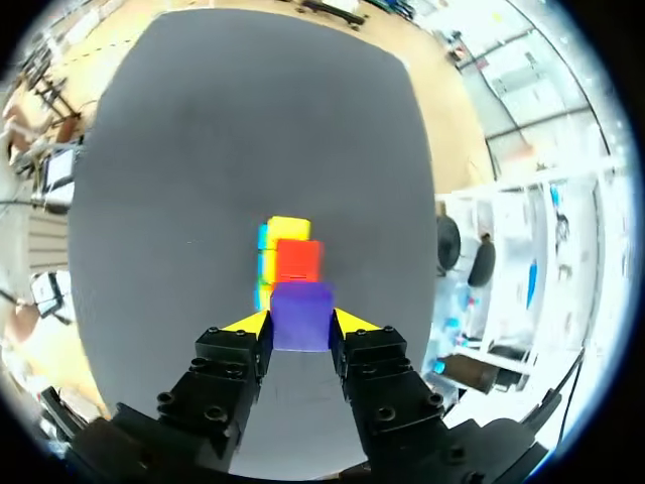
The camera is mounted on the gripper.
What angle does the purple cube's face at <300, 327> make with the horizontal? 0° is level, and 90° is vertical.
24°
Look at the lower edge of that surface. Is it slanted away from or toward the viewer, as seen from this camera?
away from the viewer
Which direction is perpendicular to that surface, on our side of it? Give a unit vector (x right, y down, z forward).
x=0.06, y=0.23, z=-0.97
